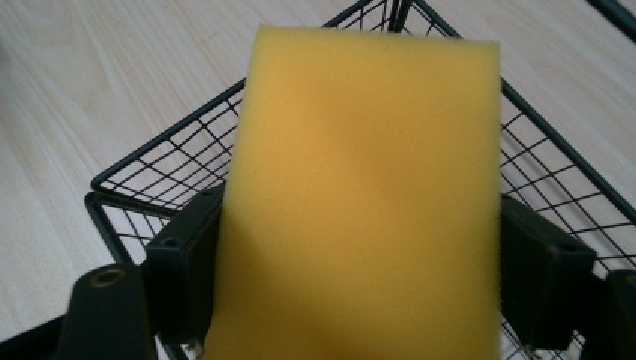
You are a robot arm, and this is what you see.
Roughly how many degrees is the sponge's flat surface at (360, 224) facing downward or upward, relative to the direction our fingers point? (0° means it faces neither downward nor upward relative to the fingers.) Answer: Up by 26°.
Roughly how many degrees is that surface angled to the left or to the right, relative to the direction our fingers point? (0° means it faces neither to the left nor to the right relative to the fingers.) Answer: Left by 4°.
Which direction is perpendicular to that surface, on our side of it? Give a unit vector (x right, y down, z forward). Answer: (-0.05, -0.15, -0.99)
